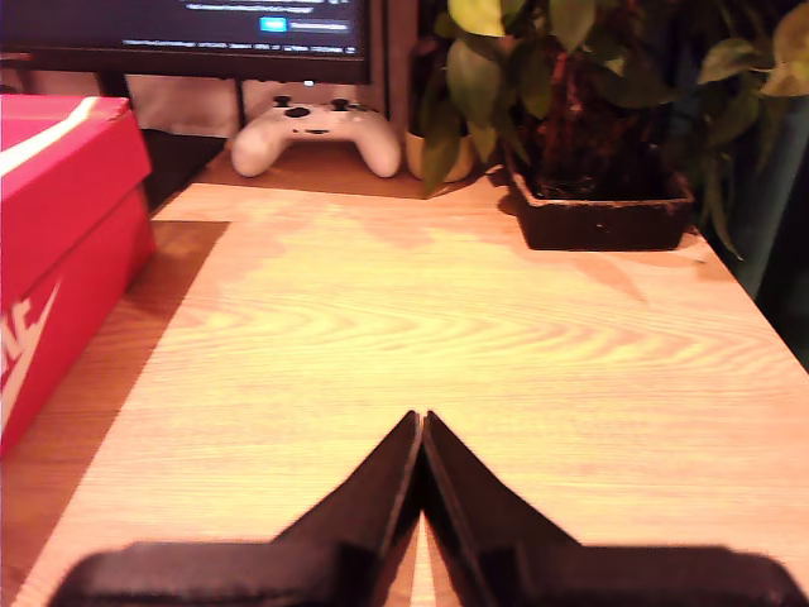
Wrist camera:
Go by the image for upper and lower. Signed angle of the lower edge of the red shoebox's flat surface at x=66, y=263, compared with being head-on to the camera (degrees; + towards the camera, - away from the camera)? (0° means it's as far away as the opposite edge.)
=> -6
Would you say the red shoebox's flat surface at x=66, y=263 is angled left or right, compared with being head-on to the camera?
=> Right
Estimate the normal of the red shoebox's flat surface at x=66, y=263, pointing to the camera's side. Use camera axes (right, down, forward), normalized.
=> (1.00, 0.06, 0.02)
